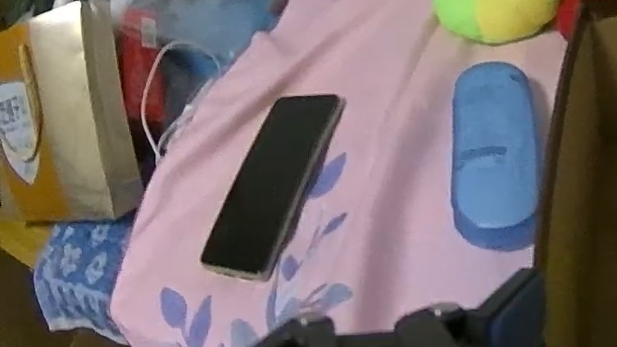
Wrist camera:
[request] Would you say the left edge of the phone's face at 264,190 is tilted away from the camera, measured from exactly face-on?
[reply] yes
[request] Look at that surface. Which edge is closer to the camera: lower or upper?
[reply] the lower edge
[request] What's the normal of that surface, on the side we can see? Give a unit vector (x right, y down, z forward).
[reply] [-0.46, -0.59, -0.66]
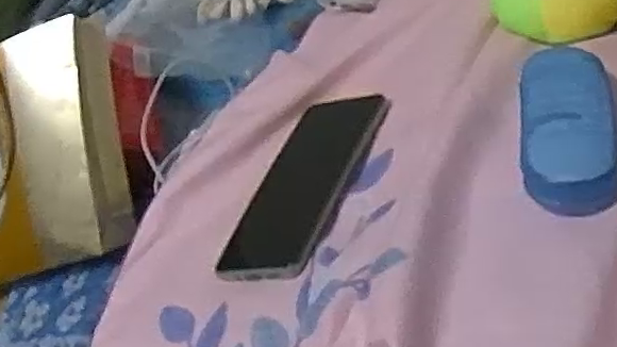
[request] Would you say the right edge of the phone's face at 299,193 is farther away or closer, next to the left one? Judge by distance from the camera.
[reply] closer
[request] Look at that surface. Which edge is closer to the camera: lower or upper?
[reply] the lower edge
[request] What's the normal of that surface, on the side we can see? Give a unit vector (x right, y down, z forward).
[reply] [-0.42, -0.72, -0.56]
